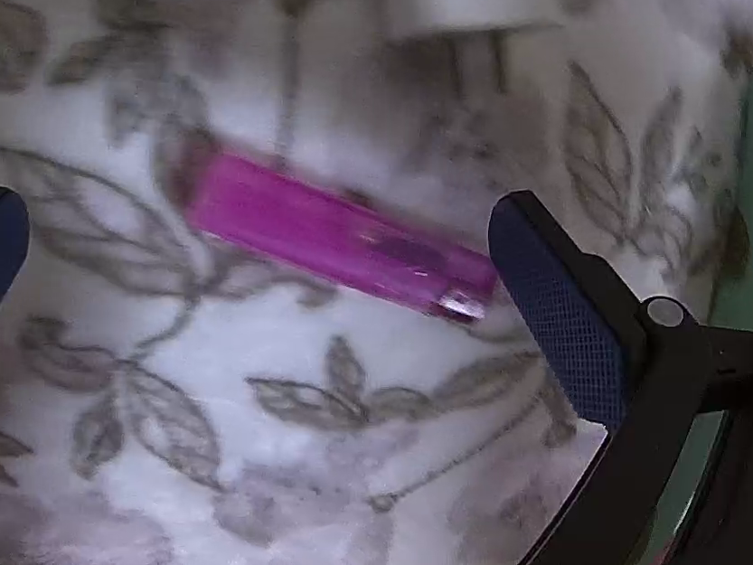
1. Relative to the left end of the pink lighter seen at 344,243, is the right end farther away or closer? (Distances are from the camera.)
Farther away
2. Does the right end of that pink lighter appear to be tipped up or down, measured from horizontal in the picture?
Down
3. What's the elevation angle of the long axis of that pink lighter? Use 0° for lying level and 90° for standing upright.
2 deg
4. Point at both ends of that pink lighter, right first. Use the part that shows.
491,297 and 200,181
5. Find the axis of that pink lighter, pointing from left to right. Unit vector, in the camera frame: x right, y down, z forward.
(0.88, 0.35, 0.33)
